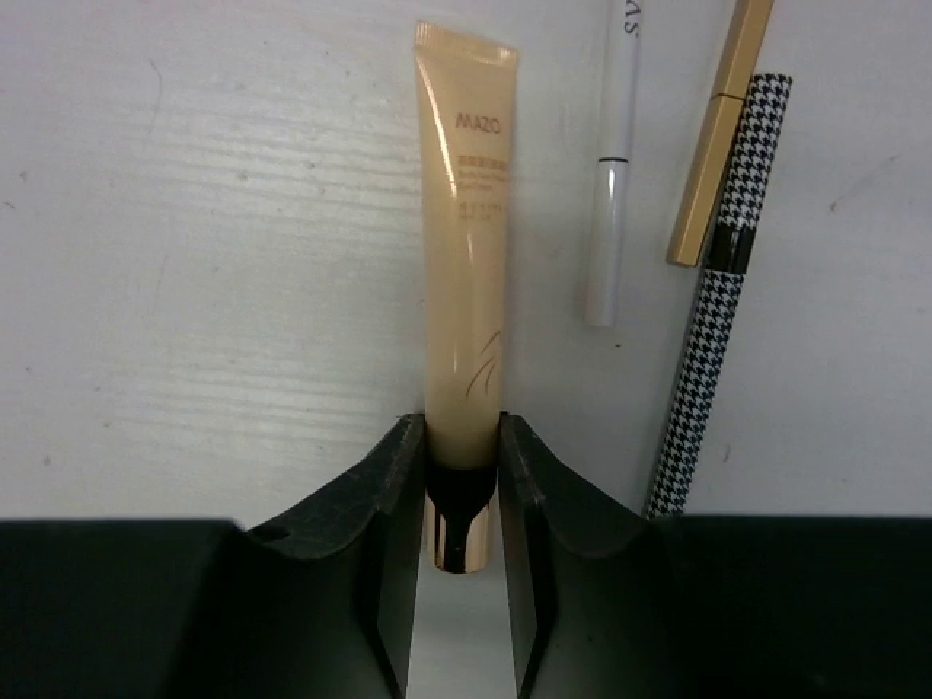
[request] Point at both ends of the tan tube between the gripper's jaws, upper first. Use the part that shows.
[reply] <467, 22> and <462, 469>
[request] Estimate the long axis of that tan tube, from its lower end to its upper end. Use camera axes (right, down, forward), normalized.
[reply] (0.01, -0.99, -0.12)
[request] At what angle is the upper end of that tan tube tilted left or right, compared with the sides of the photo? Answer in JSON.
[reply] {"direction": "right", "degrees": 1}
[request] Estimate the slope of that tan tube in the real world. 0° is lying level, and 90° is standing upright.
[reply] 3 degrees.
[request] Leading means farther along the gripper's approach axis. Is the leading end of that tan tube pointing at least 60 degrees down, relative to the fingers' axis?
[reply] No.
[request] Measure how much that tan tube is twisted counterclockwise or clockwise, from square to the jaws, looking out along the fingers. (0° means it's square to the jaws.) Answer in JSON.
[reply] {"direction": "clockwise", "degrees": 2}
